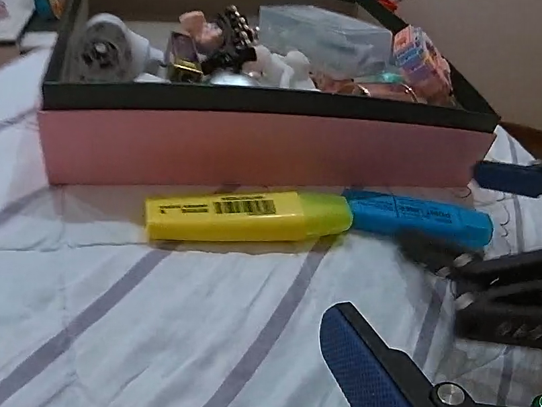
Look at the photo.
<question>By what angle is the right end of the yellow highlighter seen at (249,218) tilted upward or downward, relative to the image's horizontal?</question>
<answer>1 degree upward</answer>
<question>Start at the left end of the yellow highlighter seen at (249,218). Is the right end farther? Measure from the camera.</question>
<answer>yes</answer>
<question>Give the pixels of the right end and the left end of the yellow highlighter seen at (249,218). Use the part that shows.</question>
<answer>(352,215) and (146,219)</answer>
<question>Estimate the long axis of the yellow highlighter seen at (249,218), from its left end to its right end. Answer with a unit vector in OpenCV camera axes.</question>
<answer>x=0.95, y=-0.01, z=0.31</answer>
